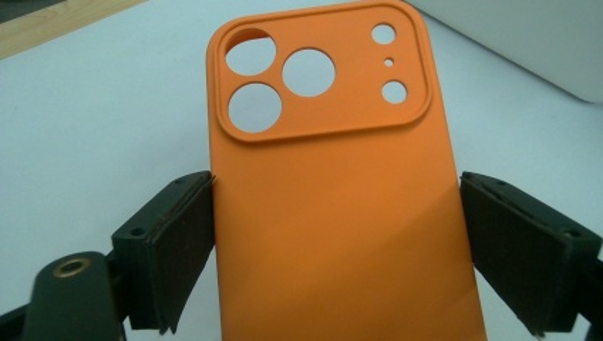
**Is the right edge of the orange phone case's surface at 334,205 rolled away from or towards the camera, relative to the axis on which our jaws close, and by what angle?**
3° towards

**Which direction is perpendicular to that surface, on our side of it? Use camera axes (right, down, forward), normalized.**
x=-0.05, y=-0.12, z=-0.99

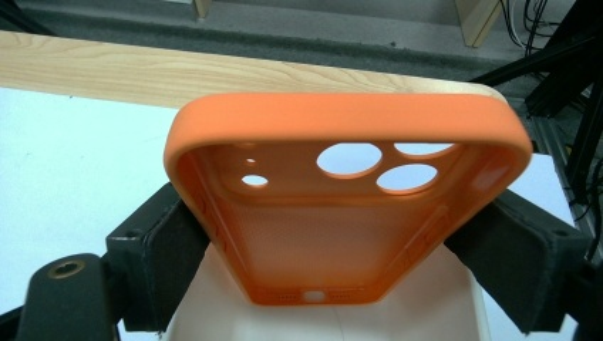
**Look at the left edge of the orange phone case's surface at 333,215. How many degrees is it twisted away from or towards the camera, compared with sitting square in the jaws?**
0°

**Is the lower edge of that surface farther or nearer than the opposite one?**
farther

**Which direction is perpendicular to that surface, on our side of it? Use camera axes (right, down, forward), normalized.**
x=0.01, y=0.80, z=-0.60

